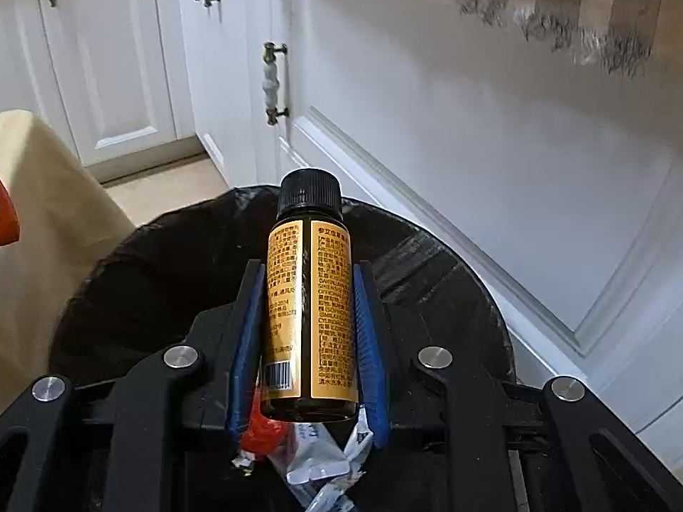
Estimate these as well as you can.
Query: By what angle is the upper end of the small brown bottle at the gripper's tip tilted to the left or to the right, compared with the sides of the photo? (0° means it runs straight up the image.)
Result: 0 degrees
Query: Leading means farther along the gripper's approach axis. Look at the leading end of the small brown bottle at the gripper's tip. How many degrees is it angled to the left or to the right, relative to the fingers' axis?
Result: 1 degree to the left
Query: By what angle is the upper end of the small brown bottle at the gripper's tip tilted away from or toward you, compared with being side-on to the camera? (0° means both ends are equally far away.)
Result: 27 degrees away from me
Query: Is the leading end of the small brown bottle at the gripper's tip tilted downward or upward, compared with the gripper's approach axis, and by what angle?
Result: 33 degrees upward
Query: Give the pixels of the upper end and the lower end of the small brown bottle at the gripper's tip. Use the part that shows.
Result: (x=308, y=169) and (x=311, y=421)
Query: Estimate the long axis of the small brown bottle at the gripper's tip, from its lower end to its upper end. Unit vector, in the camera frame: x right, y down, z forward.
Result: (-0.05, -0.86, 0.50)
